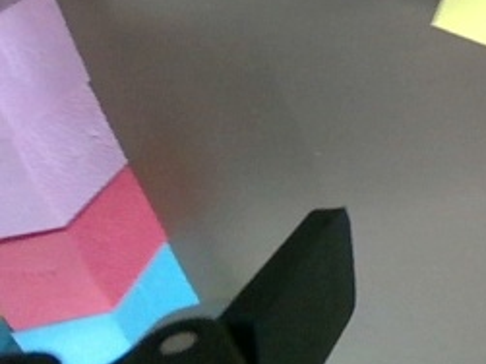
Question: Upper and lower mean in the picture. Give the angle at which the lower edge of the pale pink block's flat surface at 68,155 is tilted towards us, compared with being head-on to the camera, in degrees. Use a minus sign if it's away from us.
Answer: 6

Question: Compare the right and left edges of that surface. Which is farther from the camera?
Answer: right

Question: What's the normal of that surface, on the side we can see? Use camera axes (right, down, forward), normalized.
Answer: (0.87, -0.08, -0.50)

